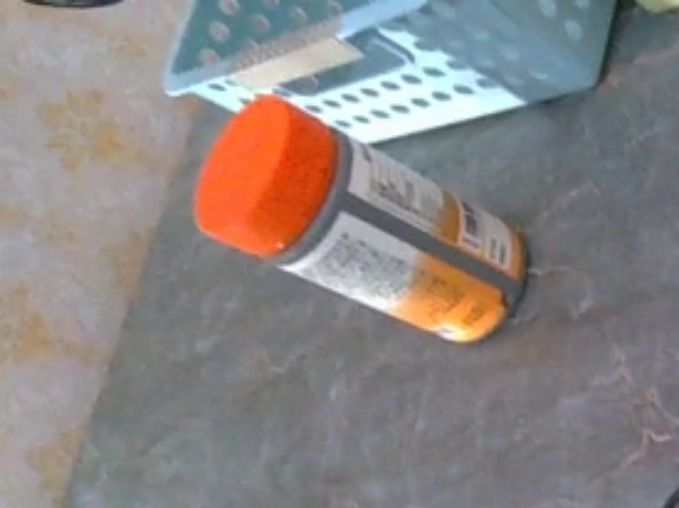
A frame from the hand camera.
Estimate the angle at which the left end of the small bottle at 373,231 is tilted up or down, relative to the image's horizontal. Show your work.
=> Ends: left 212,148; right 515,304
Result: 27 degrees up
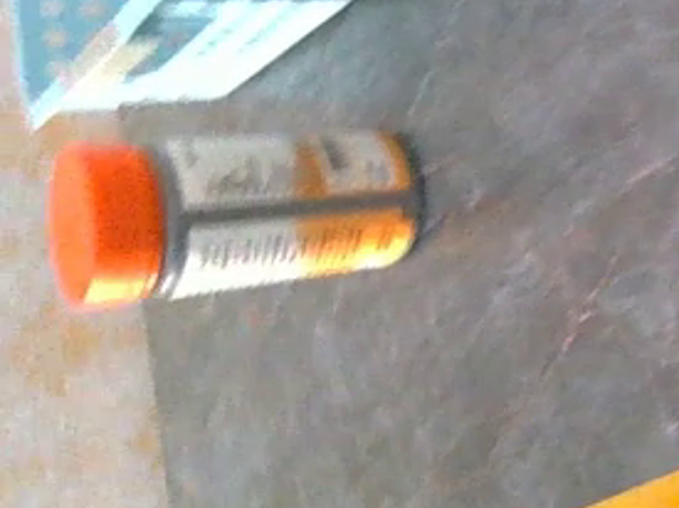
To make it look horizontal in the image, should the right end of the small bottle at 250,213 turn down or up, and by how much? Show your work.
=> Ends: right 420,195; left 49,235
Result: Turn it 6 degrees down
